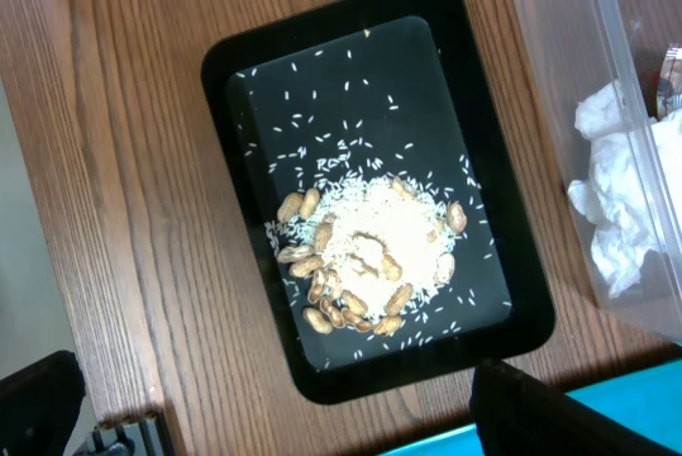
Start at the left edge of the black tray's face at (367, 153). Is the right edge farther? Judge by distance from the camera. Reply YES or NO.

YES

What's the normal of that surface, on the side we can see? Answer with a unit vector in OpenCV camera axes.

x=0.09, y=0.02, z=-1.00

